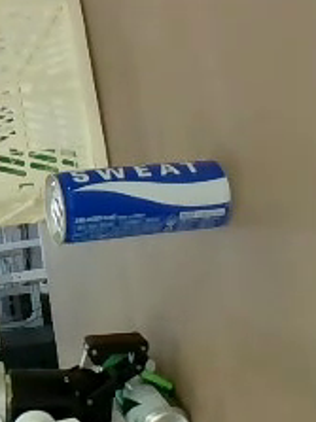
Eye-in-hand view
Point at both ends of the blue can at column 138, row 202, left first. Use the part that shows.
column 47, row 214 and column 230, row 193
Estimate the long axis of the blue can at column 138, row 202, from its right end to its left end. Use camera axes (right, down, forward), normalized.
x=-0.93, y=0.12, z=-0.34
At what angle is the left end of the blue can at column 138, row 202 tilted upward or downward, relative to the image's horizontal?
Downward by 7°.
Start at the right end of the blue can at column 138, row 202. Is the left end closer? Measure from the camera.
Yes.
